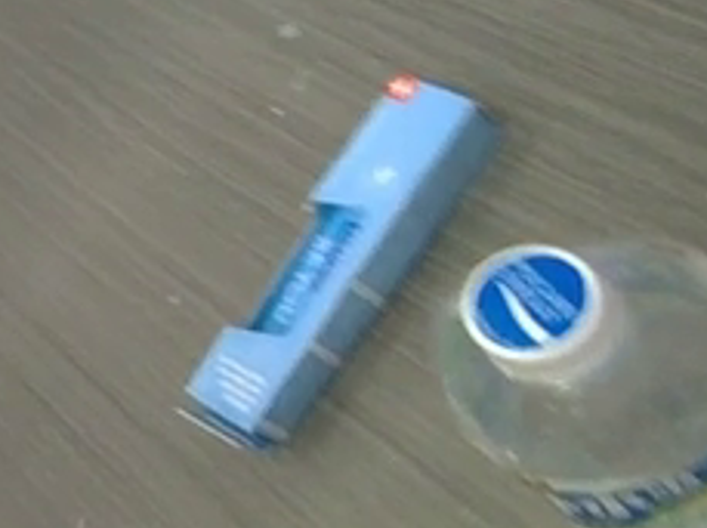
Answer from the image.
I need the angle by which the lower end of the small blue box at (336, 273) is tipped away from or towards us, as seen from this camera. 5 degrees towards
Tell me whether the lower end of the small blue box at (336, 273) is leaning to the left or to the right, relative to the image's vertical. left
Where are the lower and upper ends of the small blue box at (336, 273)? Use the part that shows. (228, 440) and (453, 92)
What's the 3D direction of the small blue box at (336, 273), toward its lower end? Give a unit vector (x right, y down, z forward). x=-0.50, y=0.86, z=-0.09
